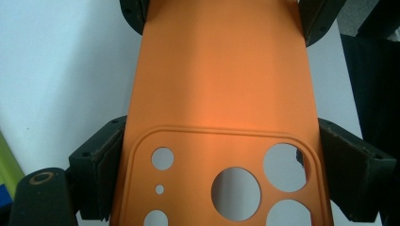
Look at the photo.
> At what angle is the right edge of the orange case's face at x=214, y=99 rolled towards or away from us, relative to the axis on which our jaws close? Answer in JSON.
{"direction": "away", "degrees": 1}
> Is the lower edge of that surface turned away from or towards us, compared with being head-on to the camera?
Towards.
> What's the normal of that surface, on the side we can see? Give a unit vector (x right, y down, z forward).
x=0.02, y=-0.34, z=-0.94
